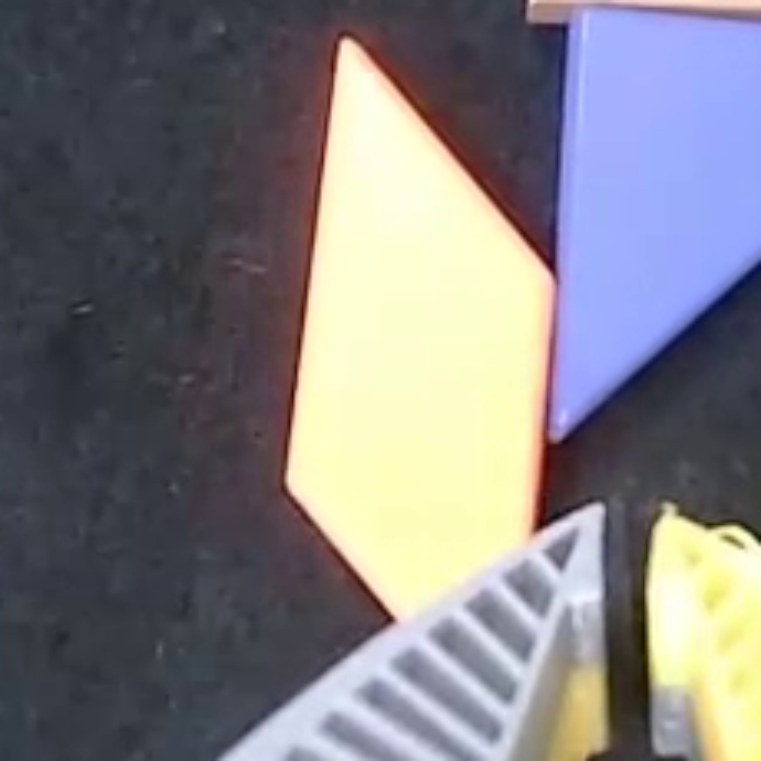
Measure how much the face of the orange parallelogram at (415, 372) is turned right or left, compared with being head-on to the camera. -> left by 14 degrees
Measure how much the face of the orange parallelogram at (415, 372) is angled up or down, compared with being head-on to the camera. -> up by 1 degree
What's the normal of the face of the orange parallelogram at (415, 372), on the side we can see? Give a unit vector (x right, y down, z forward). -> x=-0.27, y=-0.02, z=-0.96
